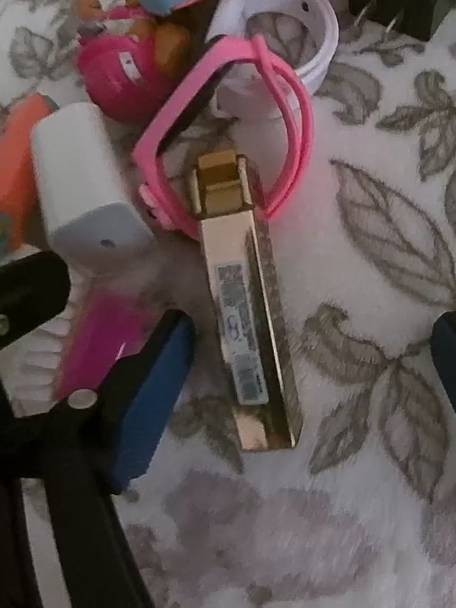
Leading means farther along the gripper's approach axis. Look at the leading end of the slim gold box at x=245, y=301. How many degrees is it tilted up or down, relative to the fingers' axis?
66° up
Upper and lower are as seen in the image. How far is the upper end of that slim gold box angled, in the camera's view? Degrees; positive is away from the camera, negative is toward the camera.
-3
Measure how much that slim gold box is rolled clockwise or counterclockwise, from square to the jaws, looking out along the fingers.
14° counterclockwise
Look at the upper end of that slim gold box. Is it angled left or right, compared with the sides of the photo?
left
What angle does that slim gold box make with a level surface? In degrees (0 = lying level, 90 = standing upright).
12°
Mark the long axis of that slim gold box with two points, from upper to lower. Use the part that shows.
x=215, y=151 and x=283, y=449
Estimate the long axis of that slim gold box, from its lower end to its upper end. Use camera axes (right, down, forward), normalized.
(-0.21, -0.98, -0.04)
